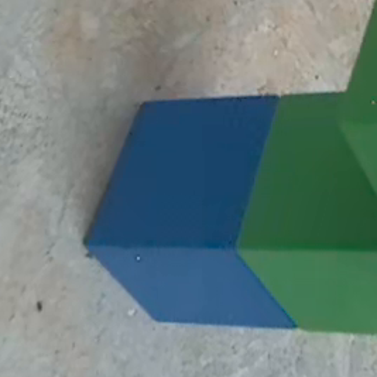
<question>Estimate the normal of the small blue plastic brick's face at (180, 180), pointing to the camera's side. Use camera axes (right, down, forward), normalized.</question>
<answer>x=-0.48, y=-0.50, z=-0.72</answer>
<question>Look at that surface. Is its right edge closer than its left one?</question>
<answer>Yes.</answer>
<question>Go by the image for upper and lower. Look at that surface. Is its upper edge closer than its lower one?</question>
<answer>No.</answer>
